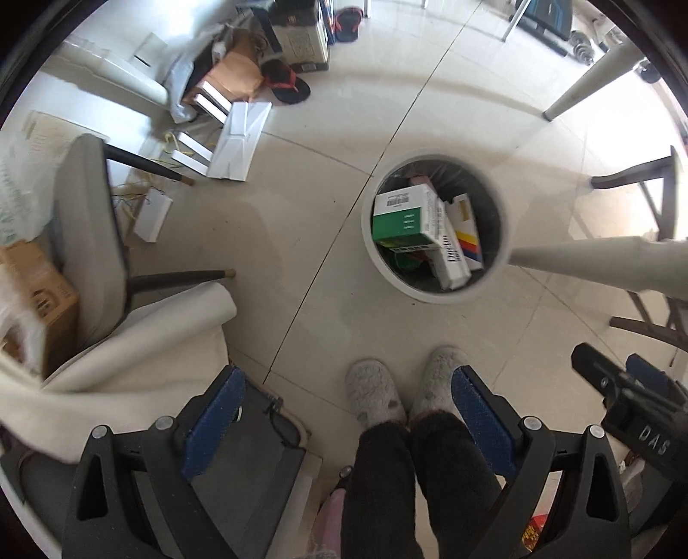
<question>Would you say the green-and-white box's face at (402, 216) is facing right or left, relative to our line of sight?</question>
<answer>left</answer>
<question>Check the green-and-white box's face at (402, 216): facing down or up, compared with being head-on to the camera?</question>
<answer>up</answer>
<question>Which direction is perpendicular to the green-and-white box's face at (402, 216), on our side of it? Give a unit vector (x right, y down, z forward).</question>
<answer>x=-0.63, y=-0.15, z=-0.76</answer>
